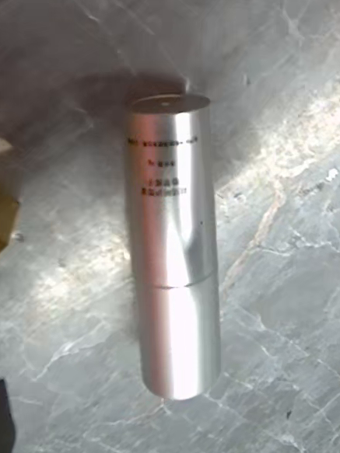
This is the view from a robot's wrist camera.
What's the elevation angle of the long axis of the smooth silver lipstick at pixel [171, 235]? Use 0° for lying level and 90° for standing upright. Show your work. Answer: Ends: upper [159, 86]; lower [184, 400]
Axis, lower to upper (right, down, forward): x=-0.09, y=-0.90, z=-0.42
Up: x=0.15, y=0.41, z=-0.90
Result: 0°
